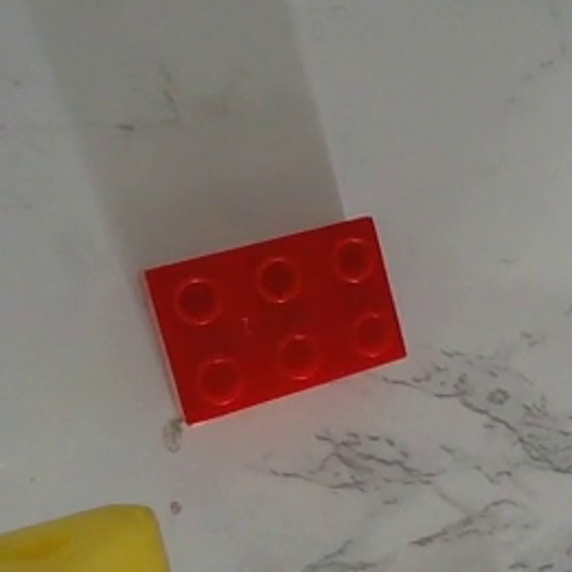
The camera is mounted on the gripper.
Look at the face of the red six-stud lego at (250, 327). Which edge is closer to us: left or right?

Left.

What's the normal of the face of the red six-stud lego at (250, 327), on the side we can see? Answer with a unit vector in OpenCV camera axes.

[0.25, 0.02, -0.97]

